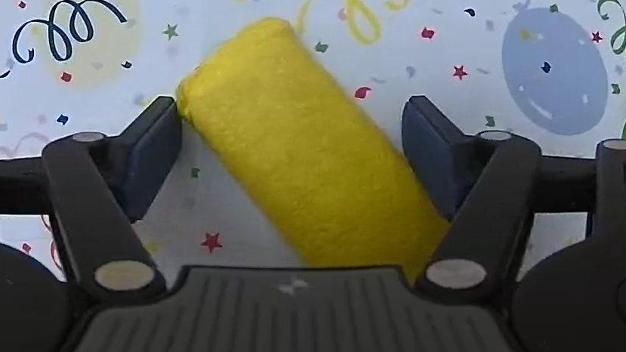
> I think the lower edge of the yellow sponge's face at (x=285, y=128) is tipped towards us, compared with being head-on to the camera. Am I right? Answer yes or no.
Yes
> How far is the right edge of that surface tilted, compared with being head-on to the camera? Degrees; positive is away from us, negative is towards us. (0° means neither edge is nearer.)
-7
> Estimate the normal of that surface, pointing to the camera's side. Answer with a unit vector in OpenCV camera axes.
x=-0.07, y=-0.23, z=-0.97
